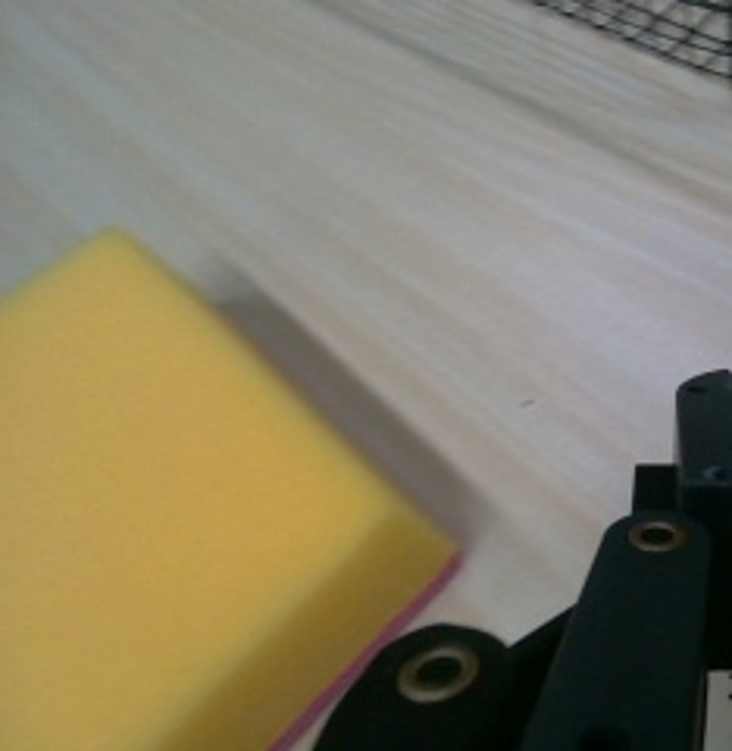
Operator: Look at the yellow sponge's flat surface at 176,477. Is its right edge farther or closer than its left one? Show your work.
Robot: Normal (right, down, forward): (-0.44, -0.48, -0.76)
Result: closer
